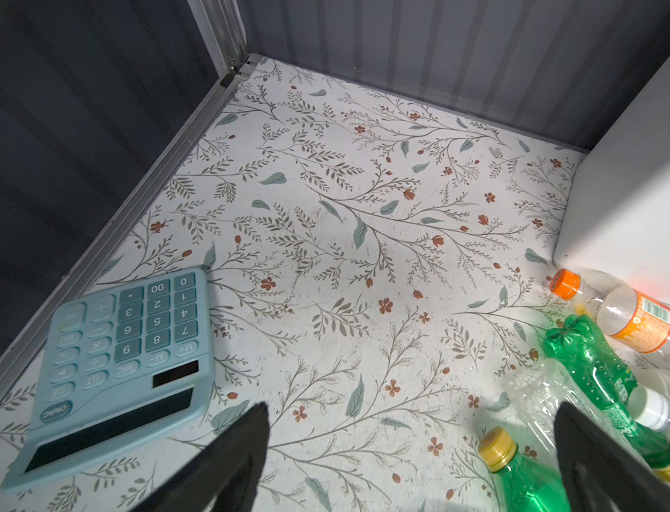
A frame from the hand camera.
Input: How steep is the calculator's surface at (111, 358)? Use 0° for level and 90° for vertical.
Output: 8°
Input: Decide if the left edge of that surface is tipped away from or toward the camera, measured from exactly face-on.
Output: away from the camera
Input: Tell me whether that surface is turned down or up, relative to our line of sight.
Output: up
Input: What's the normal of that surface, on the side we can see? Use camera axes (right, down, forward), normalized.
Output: x=-0.08, y=-0.56, z=-0.82
